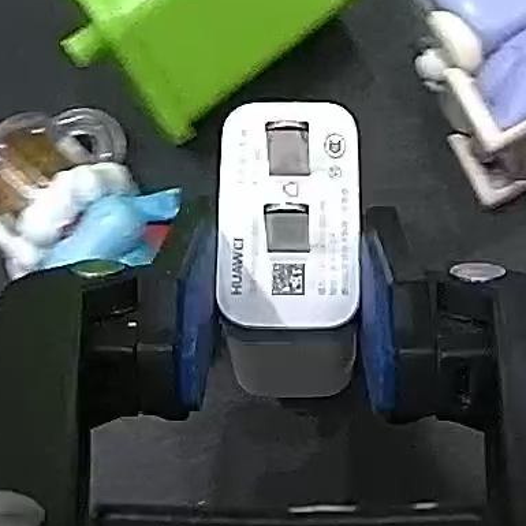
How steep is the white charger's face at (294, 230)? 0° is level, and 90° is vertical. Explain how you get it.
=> Normal (right, down, forward): [0.02, -0.26, -0.97]
Up: [-0.17, -0.22, -0.96]
Result: 11 degrees
